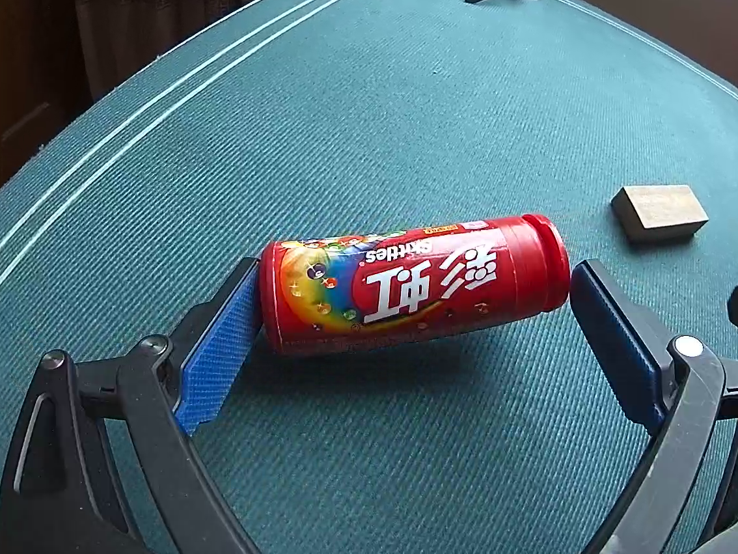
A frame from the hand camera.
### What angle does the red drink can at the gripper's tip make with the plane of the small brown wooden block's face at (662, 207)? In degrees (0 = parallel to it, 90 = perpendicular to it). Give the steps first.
Ends: right (567, 255); left (261, 304)
Axis, left to right (right, down, forward): x=0.99, y=-0.14, z=0.06
Other normal: x=0.10, y=-0.42, z=-0.90
Result: 6 degrees

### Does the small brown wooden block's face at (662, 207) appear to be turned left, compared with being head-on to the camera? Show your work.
Normal (right, down, forward): x=0.10, y=-0.42, z=-0.90
Result: no

